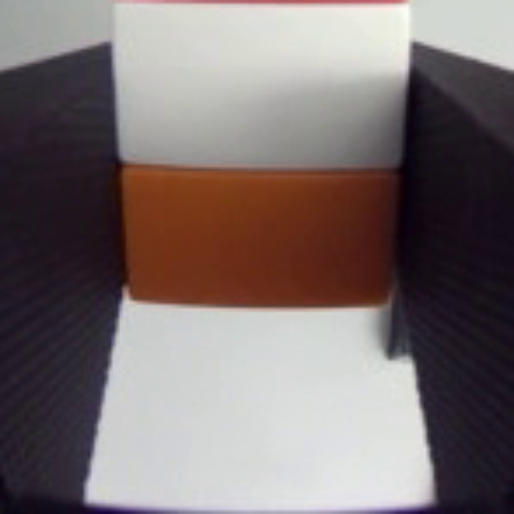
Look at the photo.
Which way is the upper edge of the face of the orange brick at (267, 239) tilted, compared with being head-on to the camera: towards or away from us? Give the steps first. Normal (right, down, forward): x=-0.01, y=0.56, z=-0.83
Result: Towards
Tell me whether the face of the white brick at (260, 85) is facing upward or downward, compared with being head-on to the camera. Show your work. Normal (right, down, forward): x=-0.01, y=0.52, z=-0.85
Result: Down
